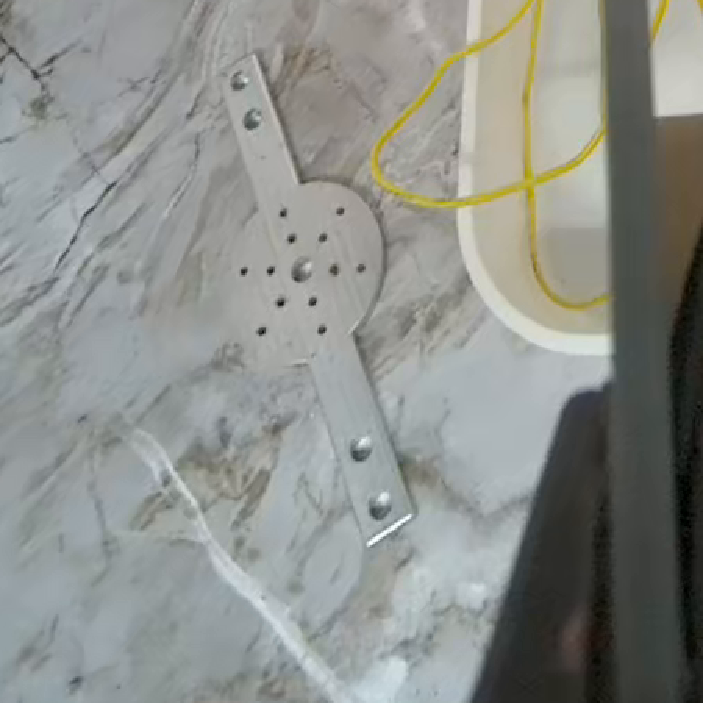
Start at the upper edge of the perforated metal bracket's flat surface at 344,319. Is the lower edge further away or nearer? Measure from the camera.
nearer
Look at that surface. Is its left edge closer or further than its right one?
further
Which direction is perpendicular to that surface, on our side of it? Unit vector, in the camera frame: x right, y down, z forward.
x=-0.37, y=-0.16, z=-0.92
